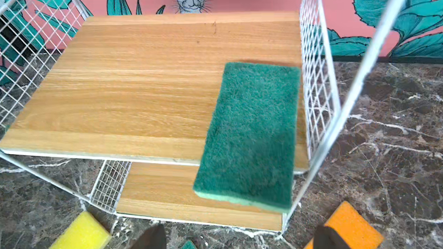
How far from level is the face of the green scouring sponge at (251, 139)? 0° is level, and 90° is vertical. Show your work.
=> Normal (right, down, forward): (-0.17, -0.48, -0.86)
Up: (-0.14, -0.50, -0.85)
Result: 2 degrees
